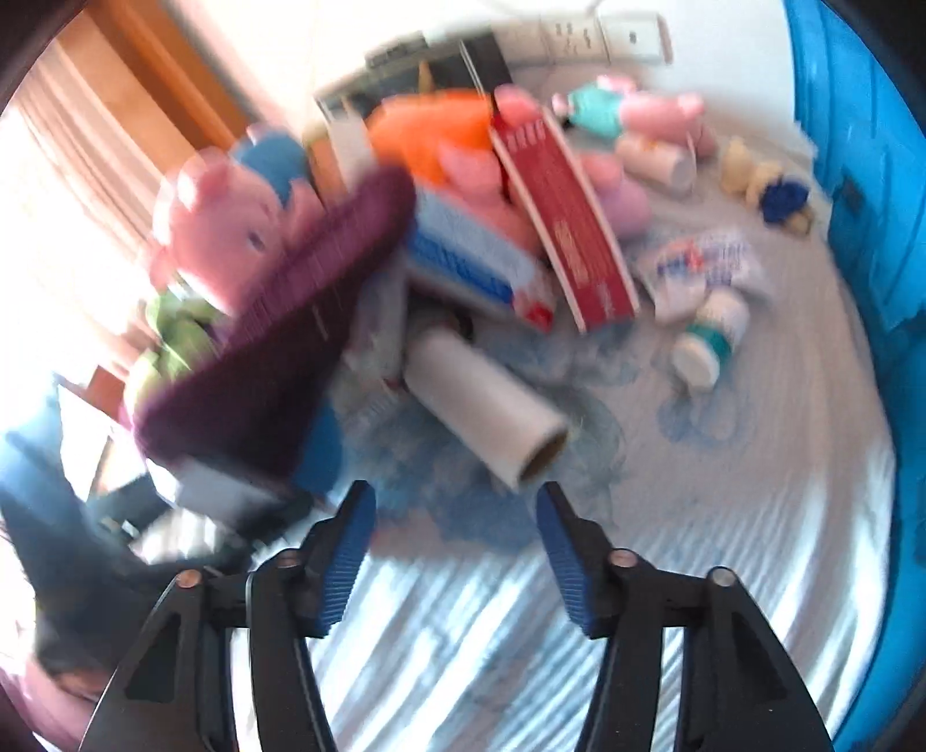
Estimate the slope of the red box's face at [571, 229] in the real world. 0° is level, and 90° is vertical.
49°

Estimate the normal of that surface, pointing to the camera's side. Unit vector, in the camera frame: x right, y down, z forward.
(-0.35, 0.36, -0.86)

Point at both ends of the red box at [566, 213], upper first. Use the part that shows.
[511, 108] and [609, 325]

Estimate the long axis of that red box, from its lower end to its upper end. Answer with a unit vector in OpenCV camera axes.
(-0.40, -0.89, -0.21)

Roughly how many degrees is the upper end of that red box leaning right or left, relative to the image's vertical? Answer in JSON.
{"direction": "left", "degrees": 24}

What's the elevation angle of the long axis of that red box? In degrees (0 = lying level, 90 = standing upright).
47°

